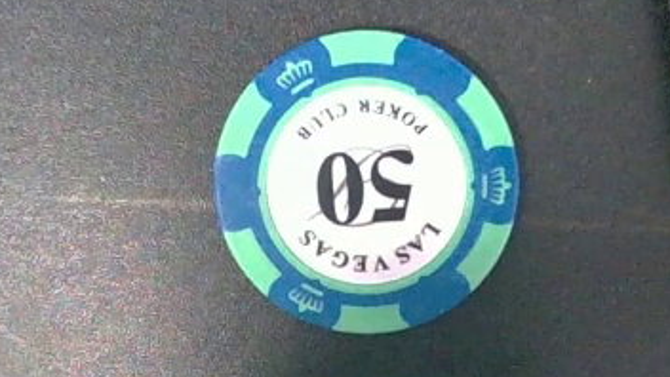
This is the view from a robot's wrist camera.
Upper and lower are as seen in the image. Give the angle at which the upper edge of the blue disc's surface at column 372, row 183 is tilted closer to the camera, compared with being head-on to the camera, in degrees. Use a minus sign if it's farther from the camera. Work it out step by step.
Normal (right, down, forward): (-0.03, 0.14, -0.99)
Result: 8

